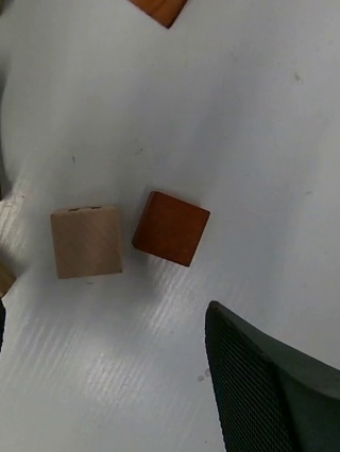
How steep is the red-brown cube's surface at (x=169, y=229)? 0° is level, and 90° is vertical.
2 degrees.

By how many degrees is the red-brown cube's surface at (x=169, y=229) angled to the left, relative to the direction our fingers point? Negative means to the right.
-5

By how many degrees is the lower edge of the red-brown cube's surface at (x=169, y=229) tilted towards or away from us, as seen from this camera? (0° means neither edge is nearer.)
Away from us by 6 degrees.

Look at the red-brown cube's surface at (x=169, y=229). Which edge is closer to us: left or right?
The left edge.

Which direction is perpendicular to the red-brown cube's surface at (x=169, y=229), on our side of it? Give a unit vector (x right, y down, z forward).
(0.17, 0.10, -0.98)

